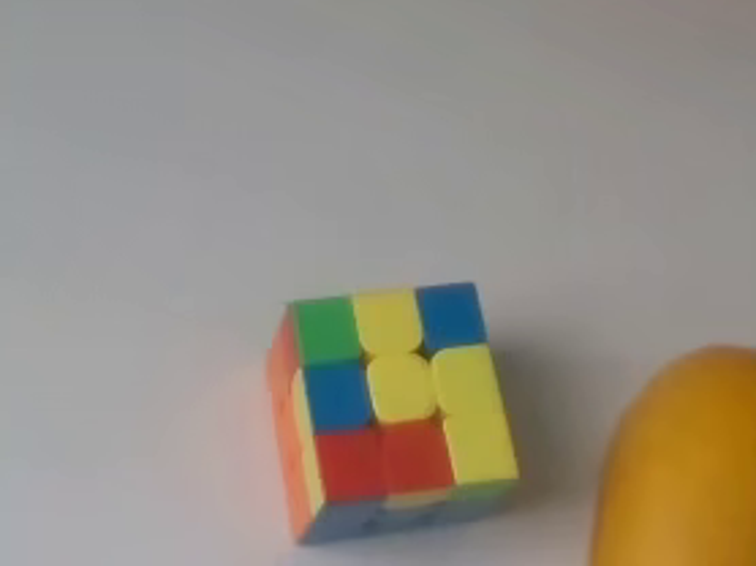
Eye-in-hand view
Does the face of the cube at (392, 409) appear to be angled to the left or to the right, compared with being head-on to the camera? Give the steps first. Normal (right, down, forward): (0.22, -0.29, -0.93)
Result: Right.
